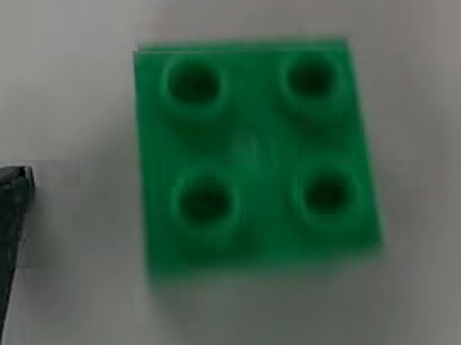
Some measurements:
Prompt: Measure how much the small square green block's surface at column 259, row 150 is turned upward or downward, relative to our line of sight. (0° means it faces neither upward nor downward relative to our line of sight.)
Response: up by 15°

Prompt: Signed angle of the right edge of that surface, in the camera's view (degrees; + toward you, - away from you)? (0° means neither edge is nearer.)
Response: -3

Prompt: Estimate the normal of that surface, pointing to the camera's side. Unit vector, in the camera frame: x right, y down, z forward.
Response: x=0.01, y=-0.22, z=-0.98

